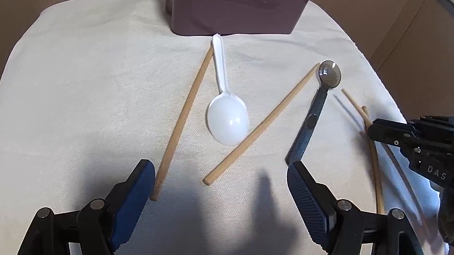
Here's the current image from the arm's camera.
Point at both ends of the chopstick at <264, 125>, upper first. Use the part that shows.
<319, 63> and <205, 183>
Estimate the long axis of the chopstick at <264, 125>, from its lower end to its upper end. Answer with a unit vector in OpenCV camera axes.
x=0.65, y=-0.57, z=0.50
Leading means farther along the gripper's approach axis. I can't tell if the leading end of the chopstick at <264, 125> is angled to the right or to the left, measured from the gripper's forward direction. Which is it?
to the right
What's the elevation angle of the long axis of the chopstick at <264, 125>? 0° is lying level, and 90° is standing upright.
0°
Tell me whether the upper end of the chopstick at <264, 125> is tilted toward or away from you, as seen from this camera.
away from me
